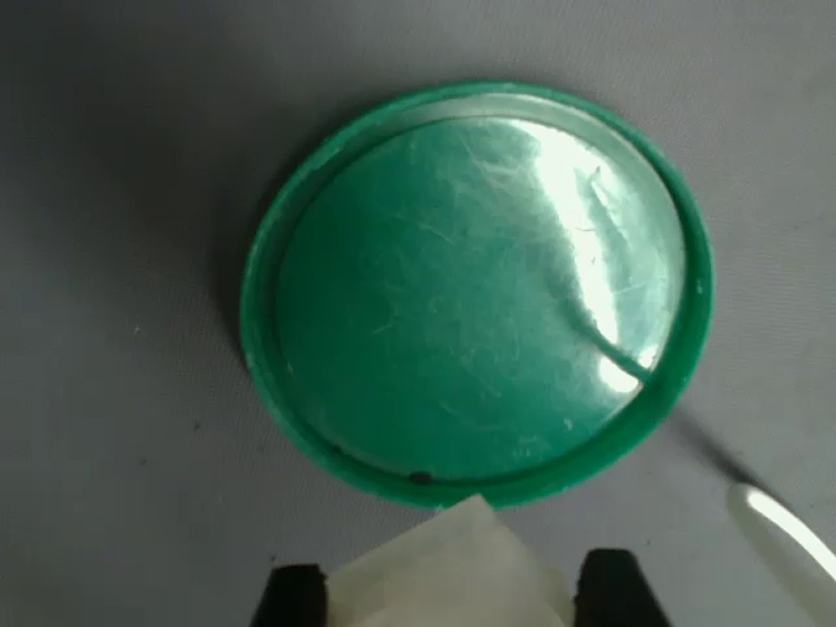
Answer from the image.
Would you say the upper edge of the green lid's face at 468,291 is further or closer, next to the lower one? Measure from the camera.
closer
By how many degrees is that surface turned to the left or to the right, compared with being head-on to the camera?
7 degrees to the right
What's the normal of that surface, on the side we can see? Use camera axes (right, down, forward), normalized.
x=0.06, y=0.41, z=-0.91
